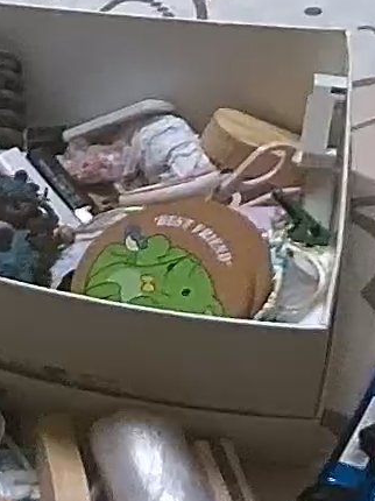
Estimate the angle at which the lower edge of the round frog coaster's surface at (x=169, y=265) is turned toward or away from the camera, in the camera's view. 24 degrees toward the camera.
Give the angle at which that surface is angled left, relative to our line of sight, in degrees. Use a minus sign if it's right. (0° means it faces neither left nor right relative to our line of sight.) 22
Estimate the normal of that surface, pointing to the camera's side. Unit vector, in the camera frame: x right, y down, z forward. x=-0.33, y=-0.40, z=-0.86
